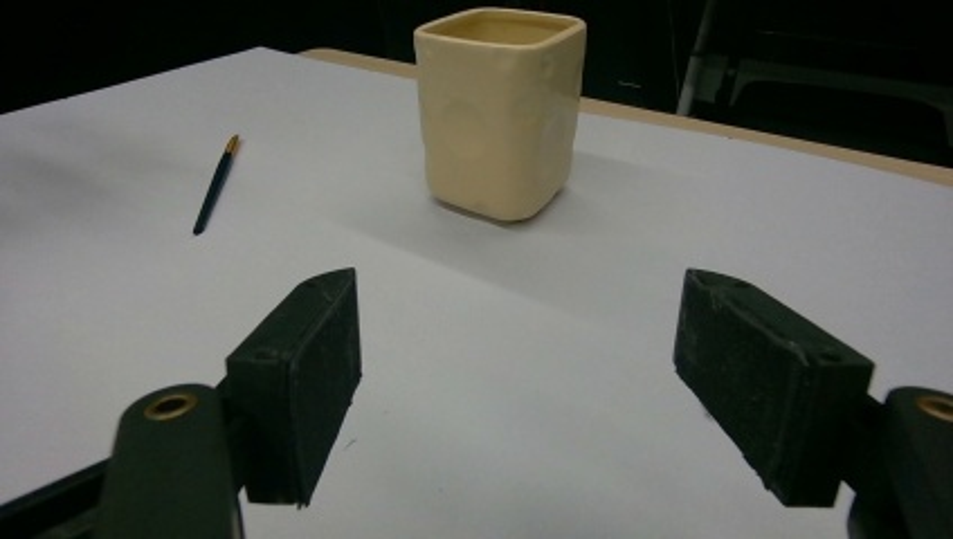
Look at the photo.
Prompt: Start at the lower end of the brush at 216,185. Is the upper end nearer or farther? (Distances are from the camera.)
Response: farther

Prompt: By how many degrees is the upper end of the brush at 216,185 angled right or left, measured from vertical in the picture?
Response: 22° right

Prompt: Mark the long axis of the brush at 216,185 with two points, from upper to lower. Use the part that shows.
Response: 236,135 and 196,235

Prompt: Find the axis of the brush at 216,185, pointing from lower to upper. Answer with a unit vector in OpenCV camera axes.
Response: [-0.20, -0.63, 0.75]

